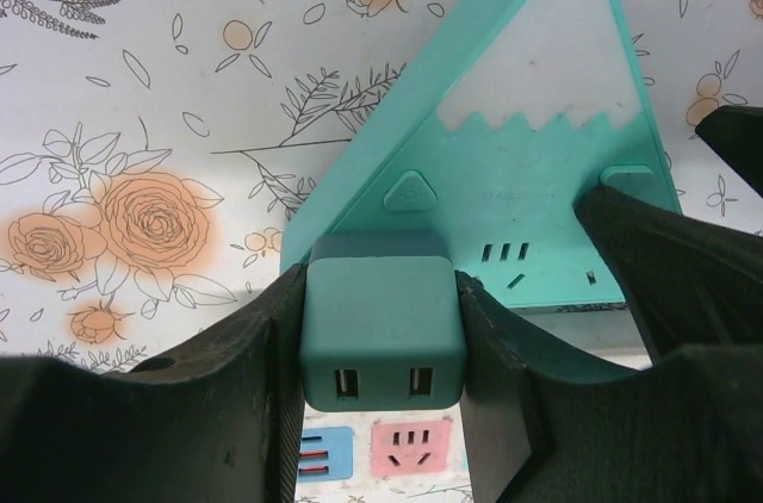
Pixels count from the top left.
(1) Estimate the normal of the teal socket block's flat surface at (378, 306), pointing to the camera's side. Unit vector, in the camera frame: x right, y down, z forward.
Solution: [-0.01, -0.71, -0.70]
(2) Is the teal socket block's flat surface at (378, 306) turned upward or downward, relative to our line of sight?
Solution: up
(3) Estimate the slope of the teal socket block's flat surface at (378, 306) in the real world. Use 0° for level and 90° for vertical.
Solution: 76°
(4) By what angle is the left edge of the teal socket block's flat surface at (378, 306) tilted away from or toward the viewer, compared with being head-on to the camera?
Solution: 1° away
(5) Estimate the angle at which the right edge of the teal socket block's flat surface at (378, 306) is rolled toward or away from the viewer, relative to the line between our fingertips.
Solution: 0°
